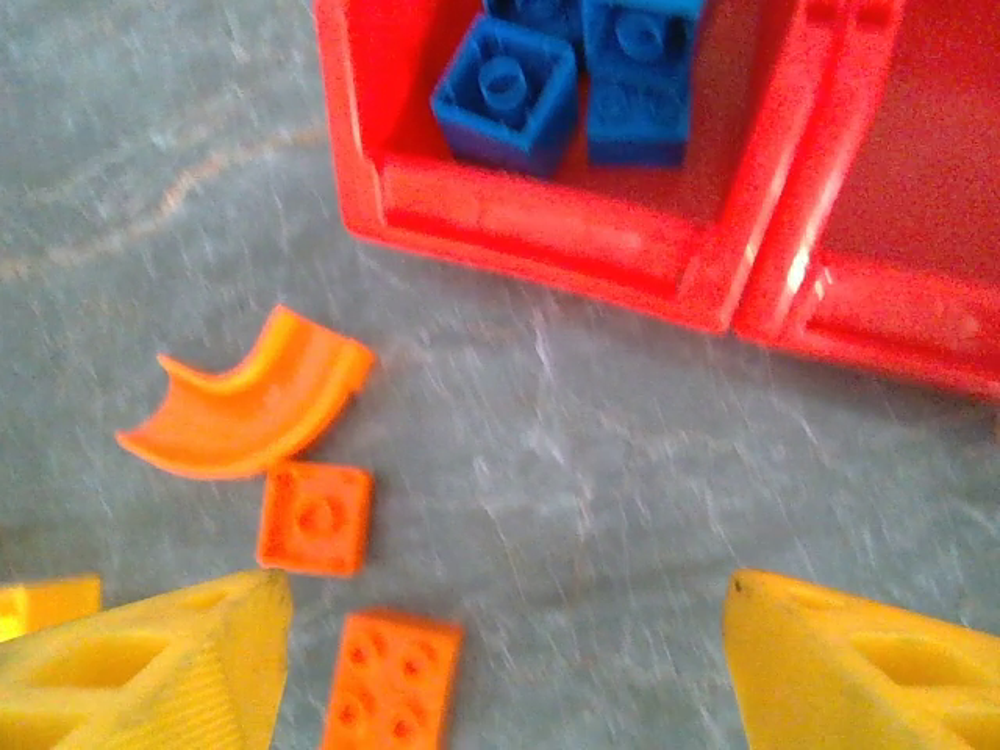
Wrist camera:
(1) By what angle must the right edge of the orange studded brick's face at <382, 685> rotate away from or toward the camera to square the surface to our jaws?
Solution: turn it away from the camera by 10°
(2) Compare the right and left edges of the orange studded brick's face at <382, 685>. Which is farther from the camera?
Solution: the left edge
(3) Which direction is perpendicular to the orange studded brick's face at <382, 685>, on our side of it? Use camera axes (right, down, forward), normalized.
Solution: [-0.19, -0.23, -0.96]
